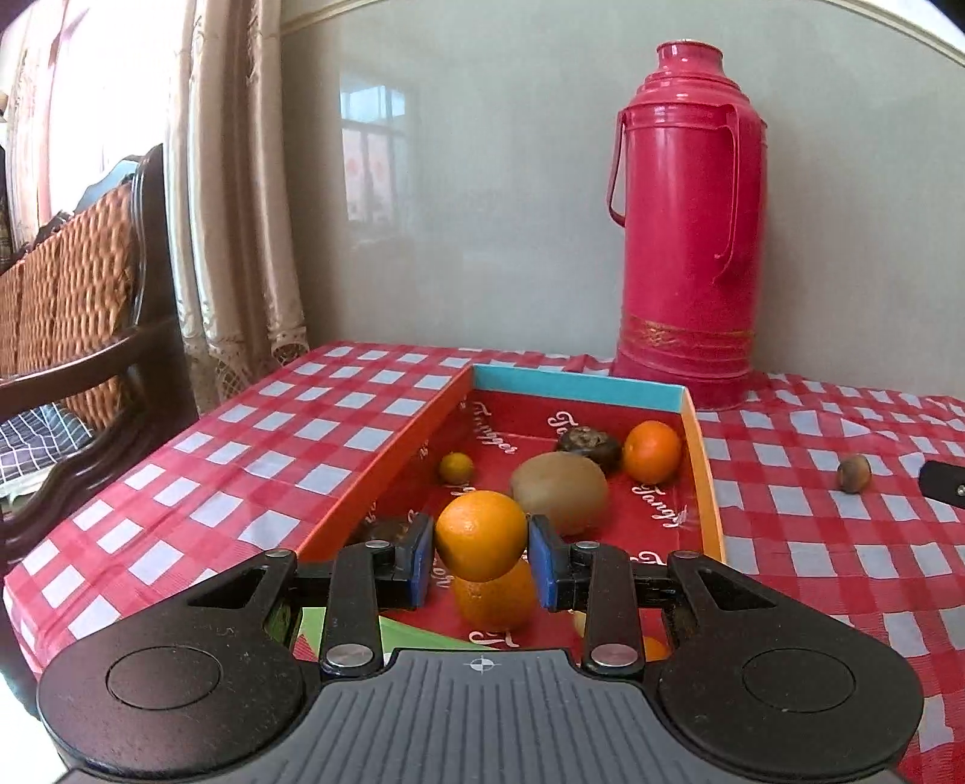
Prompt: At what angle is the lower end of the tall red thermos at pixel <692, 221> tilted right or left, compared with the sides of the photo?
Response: 0°

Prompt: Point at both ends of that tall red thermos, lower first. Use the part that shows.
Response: <679, 405> and <681, 40>

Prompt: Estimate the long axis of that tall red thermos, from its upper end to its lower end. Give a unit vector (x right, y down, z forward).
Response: [0.06, 0.91, 0.40]

